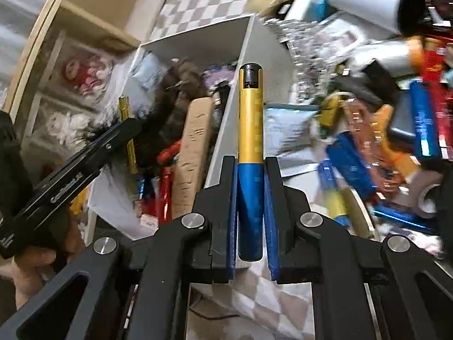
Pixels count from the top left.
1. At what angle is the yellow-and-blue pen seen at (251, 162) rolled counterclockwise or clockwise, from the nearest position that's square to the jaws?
1° CW
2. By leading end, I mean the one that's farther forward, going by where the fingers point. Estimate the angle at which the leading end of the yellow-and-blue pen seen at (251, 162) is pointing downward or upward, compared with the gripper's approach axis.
56° up
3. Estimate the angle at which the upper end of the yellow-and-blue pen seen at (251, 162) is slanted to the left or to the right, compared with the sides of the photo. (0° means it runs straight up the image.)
1° right
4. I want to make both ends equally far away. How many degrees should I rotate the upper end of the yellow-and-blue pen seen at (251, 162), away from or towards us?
turn it 6° towards us
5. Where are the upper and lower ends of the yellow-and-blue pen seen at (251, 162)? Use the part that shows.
(253, 63) and (249, 260)
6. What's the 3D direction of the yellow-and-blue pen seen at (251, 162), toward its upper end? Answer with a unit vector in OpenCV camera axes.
x=0.04, y=-1.00, z=0.06
